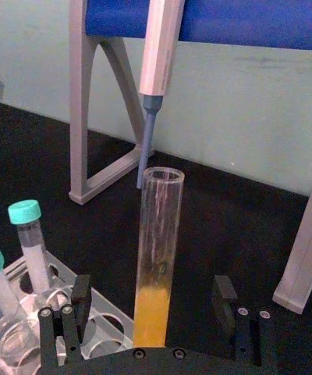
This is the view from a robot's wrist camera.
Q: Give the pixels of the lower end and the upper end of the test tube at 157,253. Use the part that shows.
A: 149,348 and 164,167
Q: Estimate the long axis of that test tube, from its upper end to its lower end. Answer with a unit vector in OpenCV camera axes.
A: (-0.07, 0.92, 0.38)
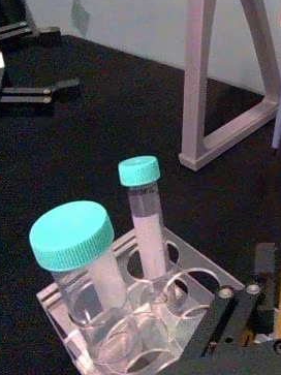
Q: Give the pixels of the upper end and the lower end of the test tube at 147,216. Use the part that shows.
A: 137,156 and 157,279
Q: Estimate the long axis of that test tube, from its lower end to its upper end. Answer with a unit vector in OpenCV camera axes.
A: (-0.17, -0.93, -0.32)
